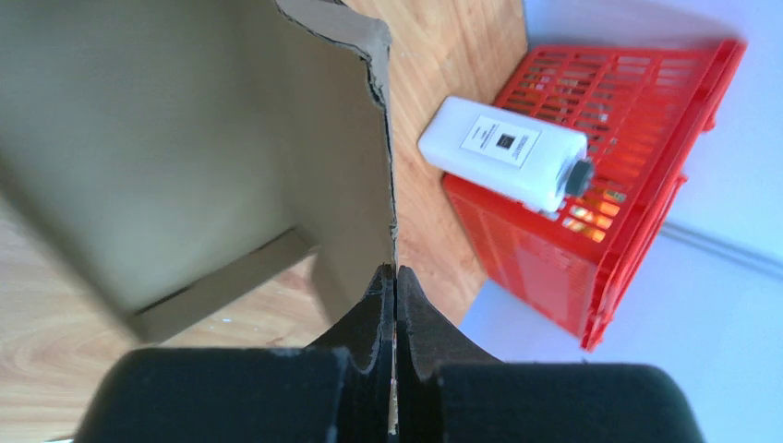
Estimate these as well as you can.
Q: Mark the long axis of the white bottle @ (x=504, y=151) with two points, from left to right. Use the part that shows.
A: (x=425, y=122) and (x=588, y=183)
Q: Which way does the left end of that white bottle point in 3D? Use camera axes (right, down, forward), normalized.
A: x=-0.74, y=-0.41, z=0.53
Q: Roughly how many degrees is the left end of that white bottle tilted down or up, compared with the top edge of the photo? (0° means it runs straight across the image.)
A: 20° up
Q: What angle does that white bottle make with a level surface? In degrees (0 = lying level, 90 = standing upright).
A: 89°
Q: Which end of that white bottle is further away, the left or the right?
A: left
